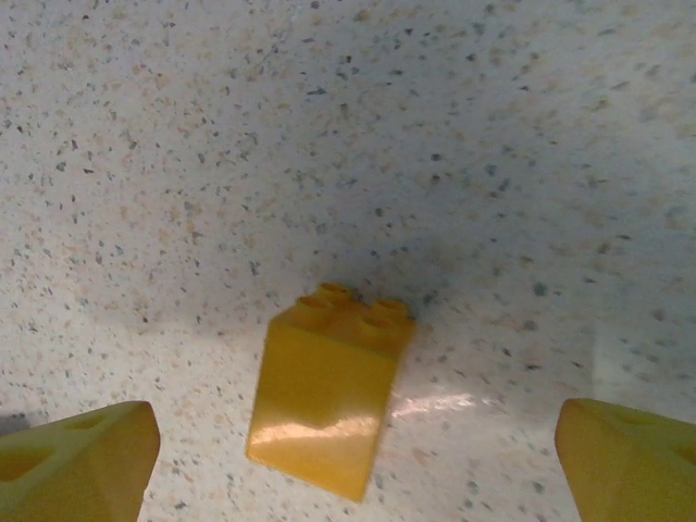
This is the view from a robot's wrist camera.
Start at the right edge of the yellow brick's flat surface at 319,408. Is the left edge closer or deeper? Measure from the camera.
Deeper.
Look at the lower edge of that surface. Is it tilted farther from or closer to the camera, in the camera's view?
Farther from the camera.
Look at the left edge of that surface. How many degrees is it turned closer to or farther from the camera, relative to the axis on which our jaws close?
Farther from the camera by 15 degrees.
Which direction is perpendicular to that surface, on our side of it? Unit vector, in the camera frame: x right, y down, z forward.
(-0.28, 0.16, -0.95)
